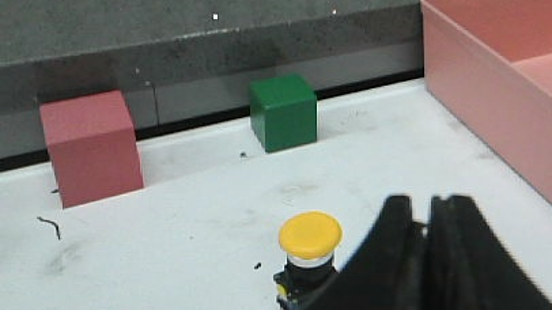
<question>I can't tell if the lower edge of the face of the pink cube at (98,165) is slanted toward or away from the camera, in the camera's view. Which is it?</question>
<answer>away</answer>
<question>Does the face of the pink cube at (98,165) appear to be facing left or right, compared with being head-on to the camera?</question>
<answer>right</answer>
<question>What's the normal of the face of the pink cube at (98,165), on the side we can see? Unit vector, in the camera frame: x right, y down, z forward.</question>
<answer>[0.34, 0.54, -0.77]</answer>
